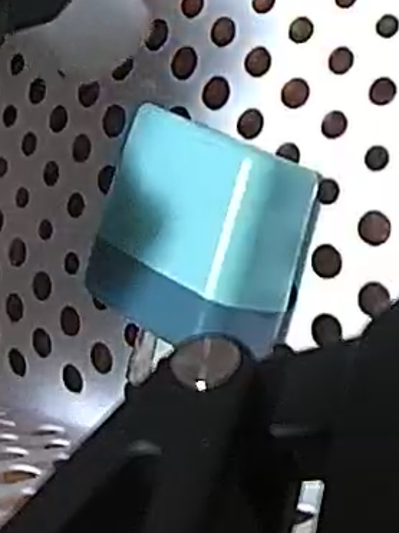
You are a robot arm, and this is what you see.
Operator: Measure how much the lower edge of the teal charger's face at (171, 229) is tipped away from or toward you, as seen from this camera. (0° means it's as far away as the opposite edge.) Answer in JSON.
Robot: {"direction": "away", "degrees": 1}
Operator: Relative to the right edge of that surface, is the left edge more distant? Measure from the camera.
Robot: yes
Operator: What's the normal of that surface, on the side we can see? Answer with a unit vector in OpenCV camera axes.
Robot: [-0.70, 0.05, -0.72]
